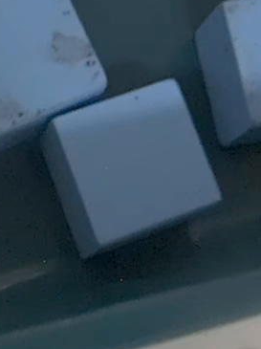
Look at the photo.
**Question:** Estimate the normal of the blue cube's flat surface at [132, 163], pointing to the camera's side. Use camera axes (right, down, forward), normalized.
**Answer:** [0.30, -0.30, -0.91]

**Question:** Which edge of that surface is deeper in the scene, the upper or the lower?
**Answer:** upper

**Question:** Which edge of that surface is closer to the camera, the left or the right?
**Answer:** left

